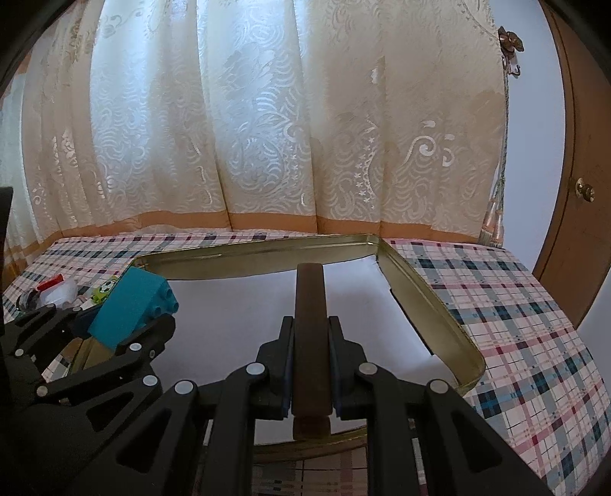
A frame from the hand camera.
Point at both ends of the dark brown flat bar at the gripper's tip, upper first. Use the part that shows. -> 310,263 and 311,440
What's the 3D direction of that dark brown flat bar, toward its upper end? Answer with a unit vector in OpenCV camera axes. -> (0.01, -0.69, 0.72)
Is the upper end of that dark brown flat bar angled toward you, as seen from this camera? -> no
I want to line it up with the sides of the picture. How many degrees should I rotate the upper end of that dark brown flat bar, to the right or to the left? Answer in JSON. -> {"turn": "none", "degrees": 0}
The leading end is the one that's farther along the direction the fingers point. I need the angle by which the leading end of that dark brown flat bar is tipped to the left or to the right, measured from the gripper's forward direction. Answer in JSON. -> {"direction": "none", "degrees": 0}
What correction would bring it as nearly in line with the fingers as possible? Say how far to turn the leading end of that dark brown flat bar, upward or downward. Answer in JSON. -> {"turn": "down", "degrees": 32}
